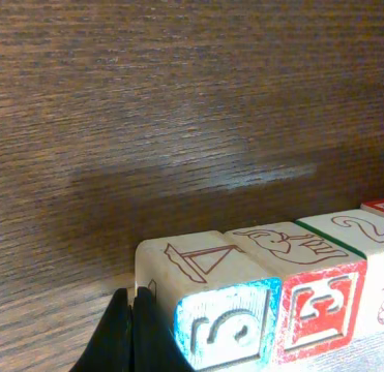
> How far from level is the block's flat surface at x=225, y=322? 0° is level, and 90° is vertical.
3 degrees
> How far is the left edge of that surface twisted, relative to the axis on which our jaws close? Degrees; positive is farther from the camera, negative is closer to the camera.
-16
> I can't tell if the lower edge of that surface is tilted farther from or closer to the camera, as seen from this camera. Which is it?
farther from the camera
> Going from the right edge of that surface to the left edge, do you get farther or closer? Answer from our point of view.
closer
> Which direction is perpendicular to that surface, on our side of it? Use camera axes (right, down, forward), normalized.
x=0.42, y=0.23, z=-0.88
